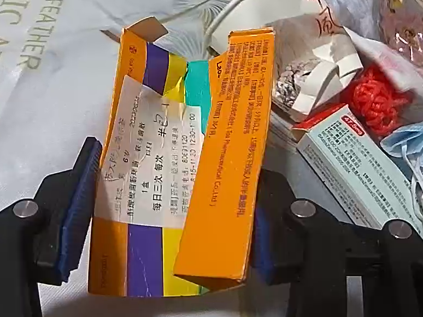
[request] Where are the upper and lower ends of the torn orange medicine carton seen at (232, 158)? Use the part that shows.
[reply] (250, 26) and (205, 288)
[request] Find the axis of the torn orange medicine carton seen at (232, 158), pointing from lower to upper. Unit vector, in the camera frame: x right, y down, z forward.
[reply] (0.18, -0.90, 0.41)
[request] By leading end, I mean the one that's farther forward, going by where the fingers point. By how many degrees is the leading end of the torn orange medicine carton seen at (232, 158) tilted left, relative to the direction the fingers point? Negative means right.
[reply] -17
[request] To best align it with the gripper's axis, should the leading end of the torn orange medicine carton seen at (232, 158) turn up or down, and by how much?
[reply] turn it down by 35 degrees
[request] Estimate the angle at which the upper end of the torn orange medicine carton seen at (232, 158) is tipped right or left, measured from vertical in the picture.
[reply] right by 10 degrees
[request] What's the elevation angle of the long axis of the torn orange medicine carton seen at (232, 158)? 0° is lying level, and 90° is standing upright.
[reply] 9 degrees
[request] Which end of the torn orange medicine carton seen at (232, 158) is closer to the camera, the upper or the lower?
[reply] lower
